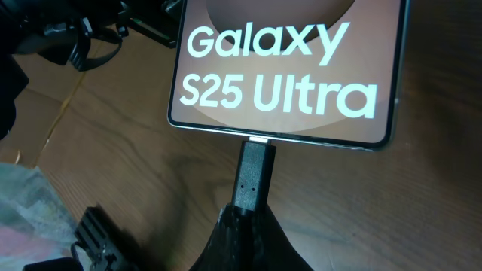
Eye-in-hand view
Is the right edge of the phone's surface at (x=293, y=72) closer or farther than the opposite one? closer
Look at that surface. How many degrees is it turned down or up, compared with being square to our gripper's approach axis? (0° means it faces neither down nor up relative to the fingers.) up by 29 degrees
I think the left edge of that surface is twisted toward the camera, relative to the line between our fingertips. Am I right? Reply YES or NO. NO
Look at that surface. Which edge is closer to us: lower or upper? the lower edge
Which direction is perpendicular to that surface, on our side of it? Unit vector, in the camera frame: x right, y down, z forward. [-0.34, -0.07, -0.94]
